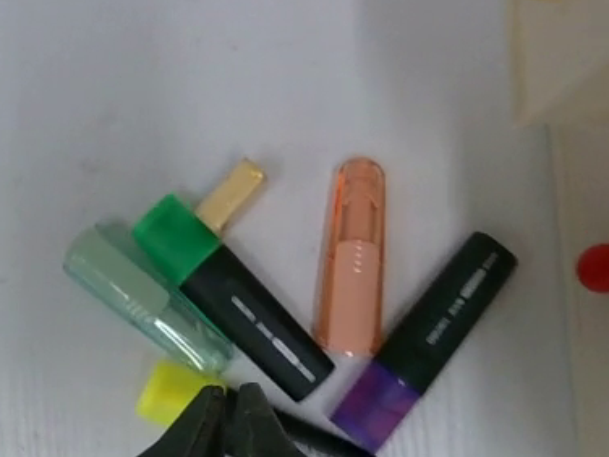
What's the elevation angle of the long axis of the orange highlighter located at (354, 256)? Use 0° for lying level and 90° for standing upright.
2°
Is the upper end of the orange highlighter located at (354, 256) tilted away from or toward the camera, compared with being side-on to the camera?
Away
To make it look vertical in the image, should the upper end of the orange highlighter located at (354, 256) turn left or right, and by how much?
Turn it left by 4°
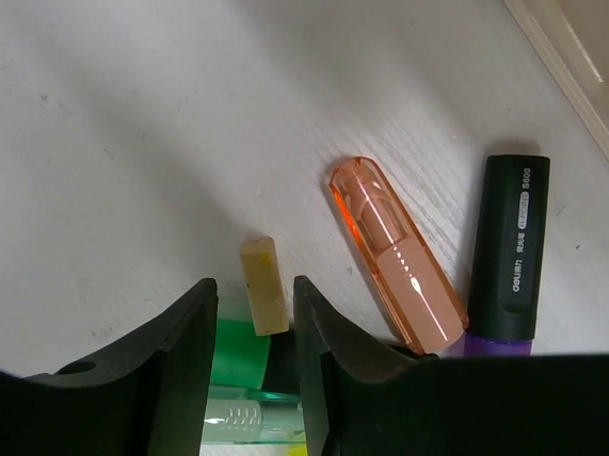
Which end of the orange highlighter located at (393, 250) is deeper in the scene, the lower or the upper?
Lower
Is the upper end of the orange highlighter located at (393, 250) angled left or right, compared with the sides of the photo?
Left
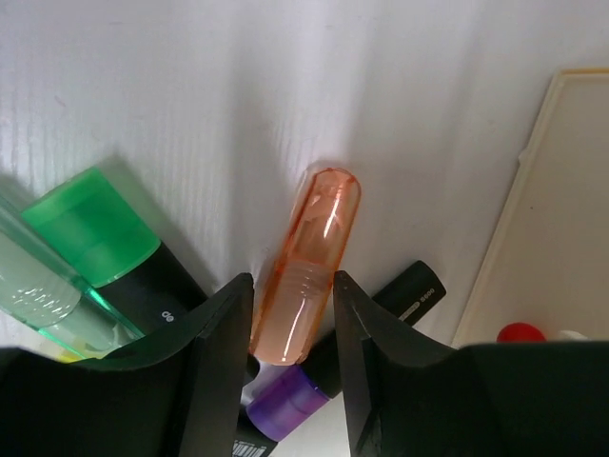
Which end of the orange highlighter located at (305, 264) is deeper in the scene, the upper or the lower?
Lower
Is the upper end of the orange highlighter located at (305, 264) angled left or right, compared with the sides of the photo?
Right
